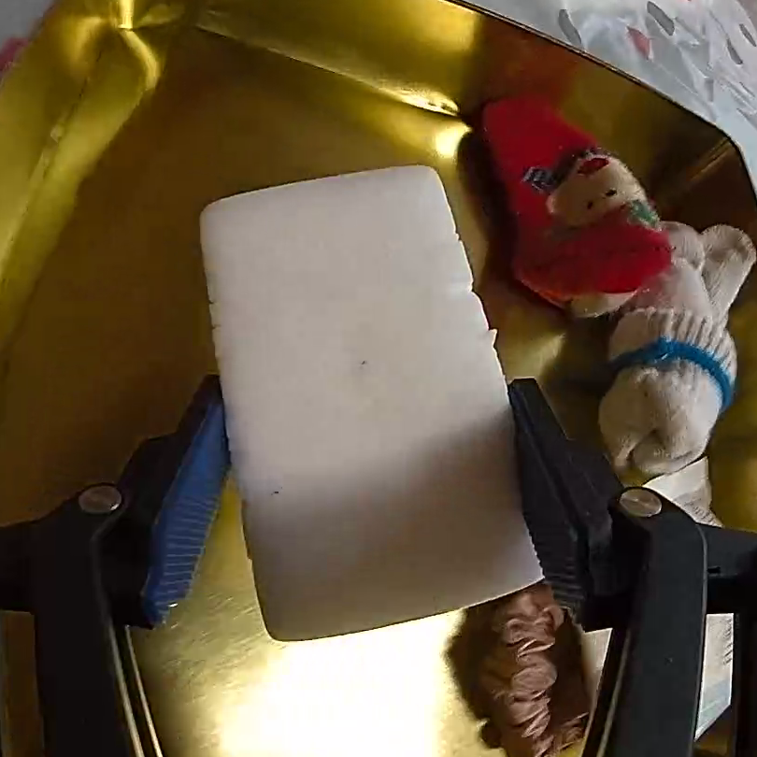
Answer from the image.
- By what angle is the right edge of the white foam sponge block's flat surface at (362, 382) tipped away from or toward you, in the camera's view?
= Away from me by 1°.
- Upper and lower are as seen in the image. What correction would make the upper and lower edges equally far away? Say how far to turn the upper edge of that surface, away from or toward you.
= Turn it toward me by 12°.
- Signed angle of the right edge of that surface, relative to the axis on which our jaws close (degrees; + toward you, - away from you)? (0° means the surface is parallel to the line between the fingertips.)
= 0
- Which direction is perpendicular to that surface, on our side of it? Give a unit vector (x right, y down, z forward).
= [0.04, -0.21, -0.98]
